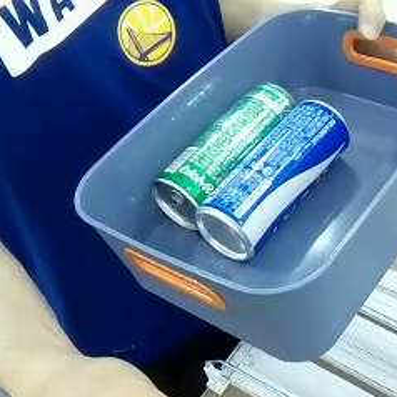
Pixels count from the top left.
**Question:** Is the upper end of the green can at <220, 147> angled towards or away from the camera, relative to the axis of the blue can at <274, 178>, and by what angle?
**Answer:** 0°

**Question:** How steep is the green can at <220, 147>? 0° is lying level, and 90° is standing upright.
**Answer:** 2°

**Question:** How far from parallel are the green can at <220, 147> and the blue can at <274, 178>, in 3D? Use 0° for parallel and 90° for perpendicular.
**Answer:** 2°

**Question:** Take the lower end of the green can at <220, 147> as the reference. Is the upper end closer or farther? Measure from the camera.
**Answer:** farther

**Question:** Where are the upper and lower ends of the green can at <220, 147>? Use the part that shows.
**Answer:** <282, 87> and <161, 210>

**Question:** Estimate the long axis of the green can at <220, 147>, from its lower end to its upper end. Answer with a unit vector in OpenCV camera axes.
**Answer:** x=0.61, y=-0.68, z=0.41

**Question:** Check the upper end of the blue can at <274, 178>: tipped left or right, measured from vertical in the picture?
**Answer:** right

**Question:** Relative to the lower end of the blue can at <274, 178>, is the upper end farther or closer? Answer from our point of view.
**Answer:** farther

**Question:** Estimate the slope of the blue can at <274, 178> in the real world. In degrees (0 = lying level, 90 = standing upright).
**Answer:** 3°

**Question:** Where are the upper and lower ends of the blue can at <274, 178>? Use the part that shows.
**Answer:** <333, 109> and <216, 249>

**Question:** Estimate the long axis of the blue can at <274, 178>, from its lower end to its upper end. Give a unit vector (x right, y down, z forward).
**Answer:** x=0.59, y=-0.70, z=0.41

